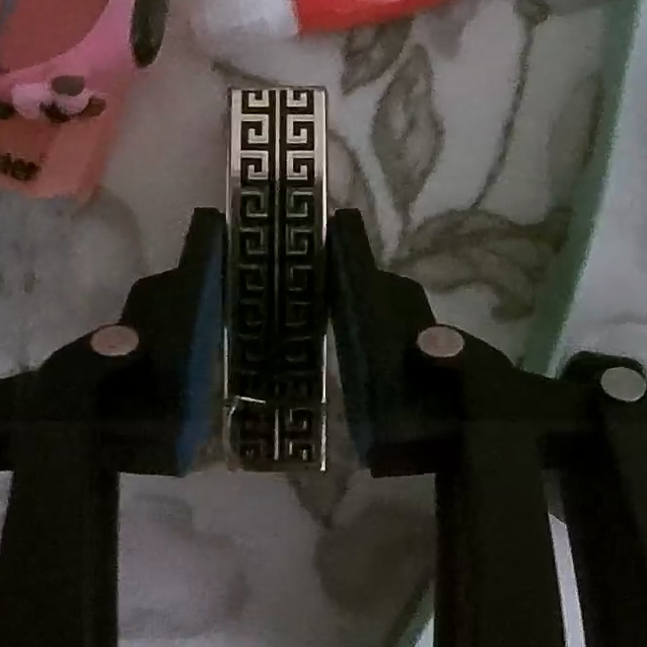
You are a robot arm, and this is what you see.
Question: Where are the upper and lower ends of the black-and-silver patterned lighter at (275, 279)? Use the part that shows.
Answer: (277, 85) and (272, 472)

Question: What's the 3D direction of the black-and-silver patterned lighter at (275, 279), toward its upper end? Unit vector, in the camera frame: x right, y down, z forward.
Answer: x=0.00, y=-0.99, z=-0.12

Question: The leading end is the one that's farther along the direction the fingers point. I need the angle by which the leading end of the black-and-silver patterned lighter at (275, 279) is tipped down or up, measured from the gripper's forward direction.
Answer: Up by 58 degrees

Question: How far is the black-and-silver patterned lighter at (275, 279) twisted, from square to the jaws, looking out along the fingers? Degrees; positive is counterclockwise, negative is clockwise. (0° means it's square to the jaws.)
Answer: -1

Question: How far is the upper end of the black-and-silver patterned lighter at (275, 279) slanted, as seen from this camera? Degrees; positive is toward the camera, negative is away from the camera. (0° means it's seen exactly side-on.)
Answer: 3

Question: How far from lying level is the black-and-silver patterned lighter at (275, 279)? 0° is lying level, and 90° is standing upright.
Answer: 4 degrees

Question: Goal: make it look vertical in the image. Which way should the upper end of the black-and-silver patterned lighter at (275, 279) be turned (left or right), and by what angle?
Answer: Turn it left by 1 degree

